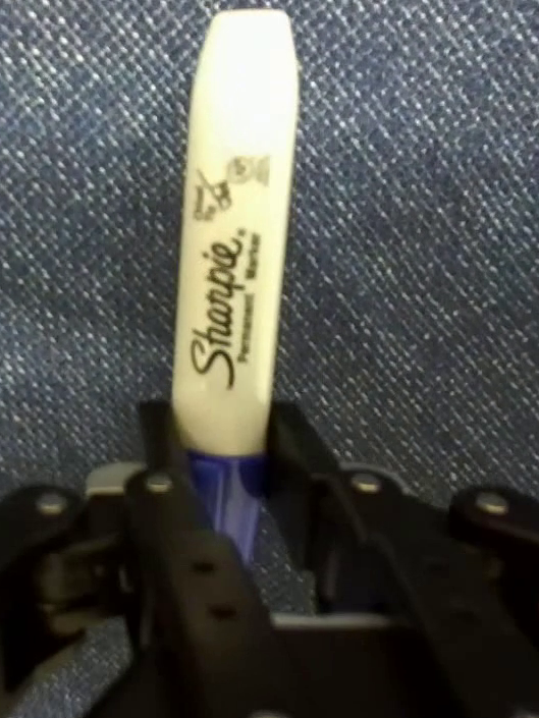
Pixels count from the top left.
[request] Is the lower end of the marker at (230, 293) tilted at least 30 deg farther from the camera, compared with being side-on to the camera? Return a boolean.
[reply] False
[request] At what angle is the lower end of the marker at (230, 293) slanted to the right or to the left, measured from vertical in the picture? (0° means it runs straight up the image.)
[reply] 3 deg left
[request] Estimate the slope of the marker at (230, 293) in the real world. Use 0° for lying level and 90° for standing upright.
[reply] 3 deg
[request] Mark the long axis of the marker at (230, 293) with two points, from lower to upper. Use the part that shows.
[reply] (216, 556) and (246, 10)
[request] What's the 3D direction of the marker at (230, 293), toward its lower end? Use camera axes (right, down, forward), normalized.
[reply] [-0.07, 0.96, 0.28]
